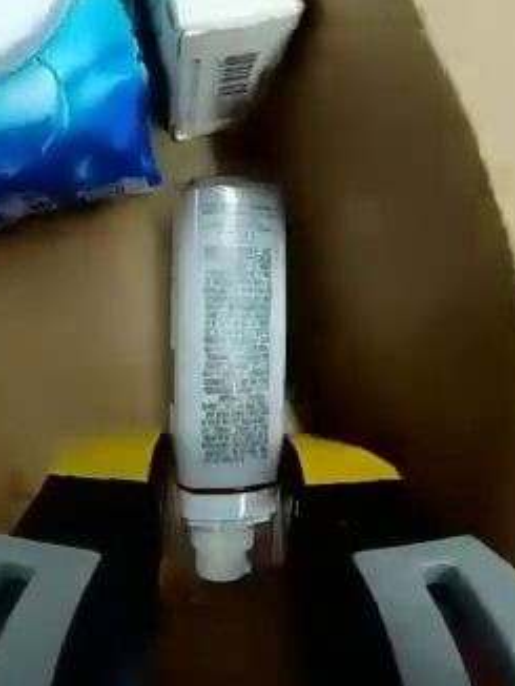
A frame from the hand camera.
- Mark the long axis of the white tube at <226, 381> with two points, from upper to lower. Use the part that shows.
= <230, 179> and <220, 580>
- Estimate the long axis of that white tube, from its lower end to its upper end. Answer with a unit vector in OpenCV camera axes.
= [0.02, -1.00, -0.09]
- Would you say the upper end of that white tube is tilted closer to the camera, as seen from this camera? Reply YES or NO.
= YES
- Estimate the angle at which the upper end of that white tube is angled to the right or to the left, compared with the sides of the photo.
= 1 degree right
